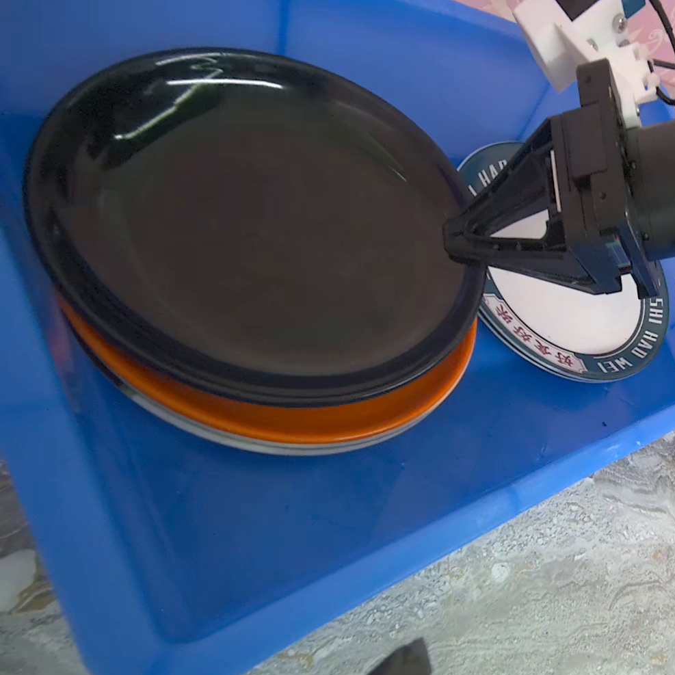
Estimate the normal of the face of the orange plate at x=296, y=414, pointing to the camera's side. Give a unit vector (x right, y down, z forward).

x=0.16, y=-0.46, z=-0.87

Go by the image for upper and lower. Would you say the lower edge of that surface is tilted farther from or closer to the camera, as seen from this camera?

closer

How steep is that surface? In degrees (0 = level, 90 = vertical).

3 deg

